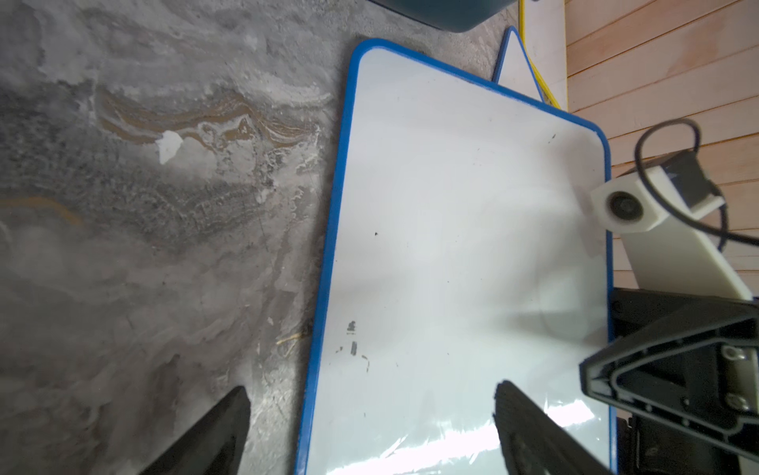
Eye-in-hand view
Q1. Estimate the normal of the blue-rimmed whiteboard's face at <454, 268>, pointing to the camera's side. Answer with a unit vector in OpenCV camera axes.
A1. (0.33, -0.12, -0.94)

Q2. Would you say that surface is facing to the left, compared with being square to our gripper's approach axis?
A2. No.

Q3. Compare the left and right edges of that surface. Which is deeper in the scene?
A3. Right.

